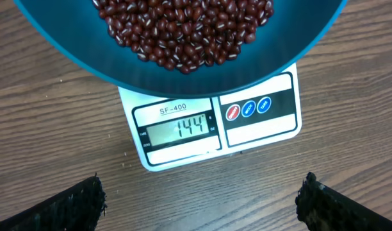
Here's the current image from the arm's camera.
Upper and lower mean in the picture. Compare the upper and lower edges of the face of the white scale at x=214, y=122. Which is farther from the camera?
lower
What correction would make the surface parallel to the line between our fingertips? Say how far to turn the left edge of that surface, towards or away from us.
turn it 6° away from us
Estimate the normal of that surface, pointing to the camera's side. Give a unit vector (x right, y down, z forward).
(0.06, 0.22, -0.97)
